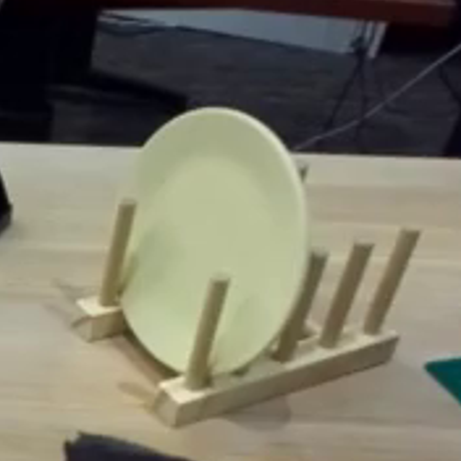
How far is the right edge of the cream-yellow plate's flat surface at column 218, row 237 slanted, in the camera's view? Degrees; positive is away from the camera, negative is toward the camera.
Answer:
-48
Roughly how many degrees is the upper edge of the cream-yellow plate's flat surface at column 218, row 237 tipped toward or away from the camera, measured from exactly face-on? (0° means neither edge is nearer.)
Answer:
1 deg away
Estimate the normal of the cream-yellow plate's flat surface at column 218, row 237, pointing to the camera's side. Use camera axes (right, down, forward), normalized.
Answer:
(-0.74, -0.02, -0.67)
